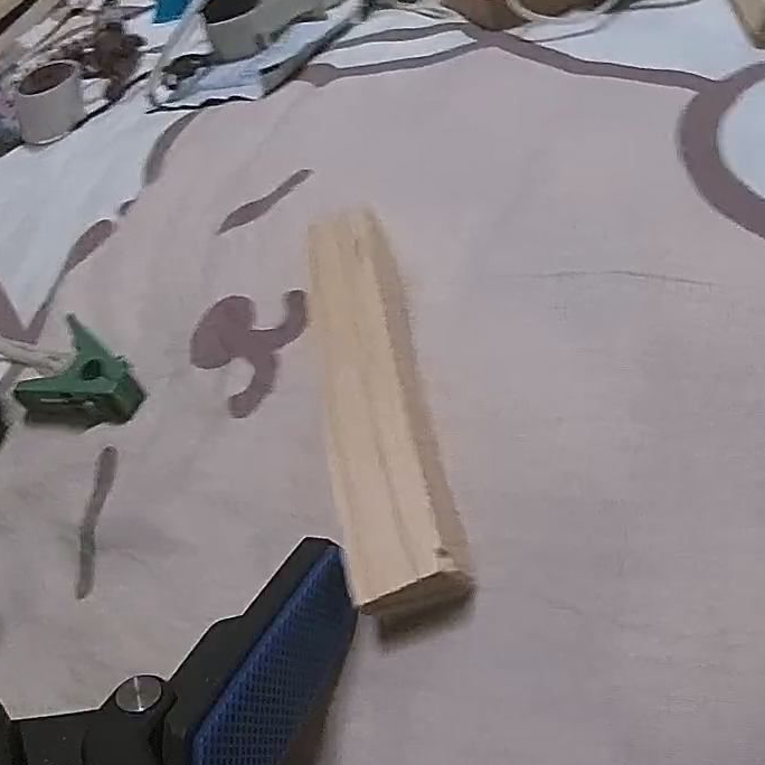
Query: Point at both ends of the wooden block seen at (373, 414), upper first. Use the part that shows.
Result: (344, 211) and (419, 613)
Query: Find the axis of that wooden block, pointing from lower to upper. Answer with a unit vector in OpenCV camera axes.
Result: x=-0.14, y=-0.71, z=0.69
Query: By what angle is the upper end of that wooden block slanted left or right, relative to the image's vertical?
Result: Left by 10°.
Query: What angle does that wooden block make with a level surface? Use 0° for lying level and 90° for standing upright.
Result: 1°.
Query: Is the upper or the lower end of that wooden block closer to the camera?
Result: Lower.
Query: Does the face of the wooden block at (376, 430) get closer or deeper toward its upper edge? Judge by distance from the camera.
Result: Deeper.
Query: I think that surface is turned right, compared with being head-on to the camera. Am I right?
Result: No.
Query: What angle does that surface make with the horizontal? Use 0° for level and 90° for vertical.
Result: 2°.
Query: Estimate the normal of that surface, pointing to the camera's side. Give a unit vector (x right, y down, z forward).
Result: x=-0.37, y=-0.61, z=-0.70
